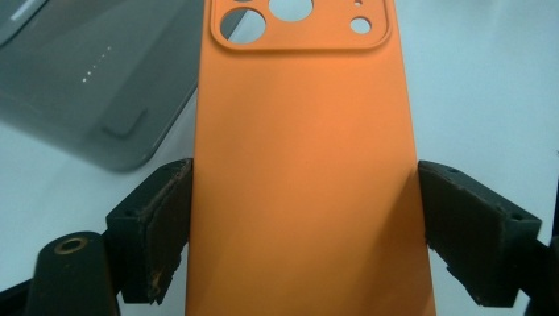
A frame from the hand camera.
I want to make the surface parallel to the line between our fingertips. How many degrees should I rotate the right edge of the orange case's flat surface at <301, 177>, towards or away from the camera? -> 0°
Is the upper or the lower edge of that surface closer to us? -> The lower edge
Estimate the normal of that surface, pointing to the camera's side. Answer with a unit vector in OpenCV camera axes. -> [0.00, -0.22, -0.97]
